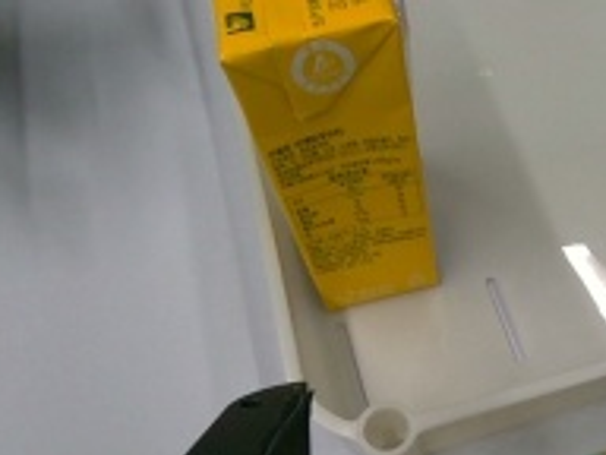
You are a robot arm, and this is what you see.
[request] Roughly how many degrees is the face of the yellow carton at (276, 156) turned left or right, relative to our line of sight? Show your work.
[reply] Normal (right, down, forward): x=0.12, y=0.75, z=-0.65
Result: right by 8 degrees
